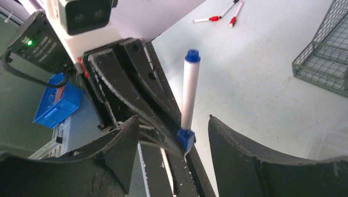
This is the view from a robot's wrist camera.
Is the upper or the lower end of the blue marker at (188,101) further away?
Lower.
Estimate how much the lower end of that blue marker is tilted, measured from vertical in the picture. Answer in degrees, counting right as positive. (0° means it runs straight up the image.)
-4
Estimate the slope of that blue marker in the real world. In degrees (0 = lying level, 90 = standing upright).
58°.
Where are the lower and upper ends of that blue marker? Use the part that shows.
(184,153) and (192,49)
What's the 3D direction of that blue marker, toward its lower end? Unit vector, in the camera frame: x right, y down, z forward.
(0.01, 0.70, 0.72)
